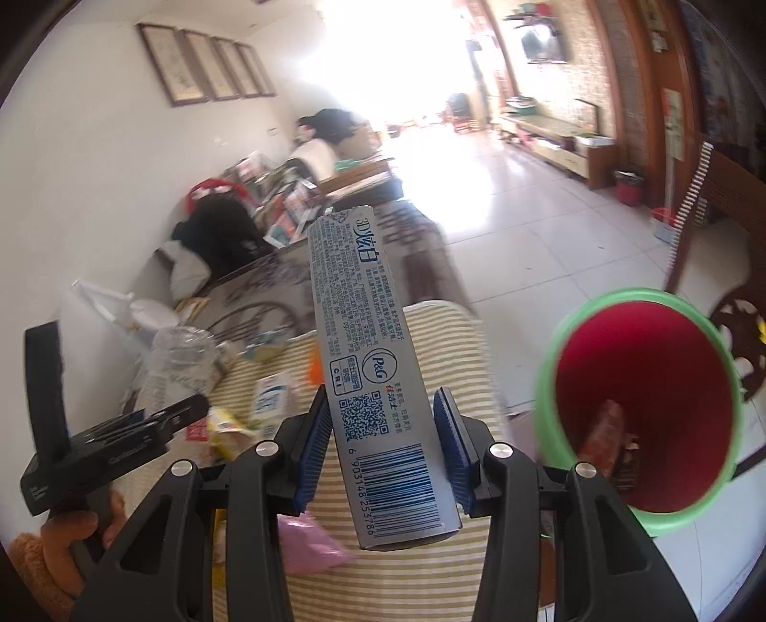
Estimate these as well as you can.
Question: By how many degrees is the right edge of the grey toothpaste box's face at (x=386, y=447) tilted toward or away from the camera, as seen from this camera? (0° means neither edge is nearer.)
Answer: toward the camera by 7 deg

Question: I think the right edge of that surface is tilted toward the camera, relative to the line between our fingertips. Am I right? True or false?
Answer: true

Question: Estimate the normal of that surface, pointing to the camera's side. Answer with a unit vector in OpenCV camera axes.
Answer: [-0.14, -0.55, -0.82]

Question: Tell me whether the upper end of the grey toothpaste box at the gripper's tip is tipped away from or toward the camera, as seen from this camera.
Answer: away from the camera

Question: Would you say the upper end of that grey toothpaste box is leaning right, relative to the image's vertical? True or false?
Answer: false

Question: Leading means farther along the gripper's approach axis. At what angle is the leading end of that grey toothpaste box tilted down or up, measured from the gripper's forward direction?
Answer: up by 45 deg

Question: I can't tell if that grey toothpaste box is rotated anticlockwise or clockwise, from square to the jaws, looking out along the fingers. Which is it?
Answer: anticlockwise

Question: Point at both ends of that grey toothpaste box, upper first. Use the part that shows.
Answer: (x=335, y=211) and (x=412, y=546)

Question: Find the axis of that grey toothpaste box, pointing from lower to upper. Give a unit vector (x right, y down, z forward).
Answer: [-0.23, -0.82, 0.52]

